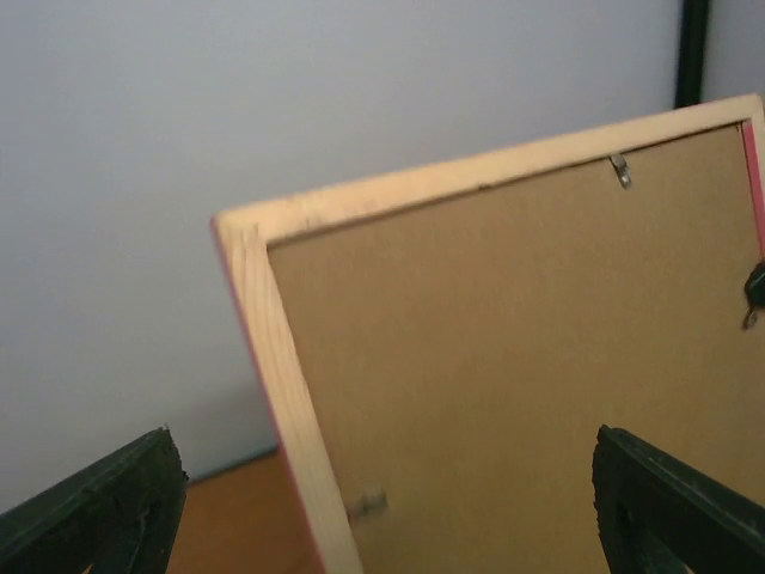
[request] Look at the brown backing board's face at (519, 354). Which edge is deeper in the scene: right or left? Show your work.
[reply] Normal (right, down, forward): (0.43, 0.03, -0.90)
Result: Right
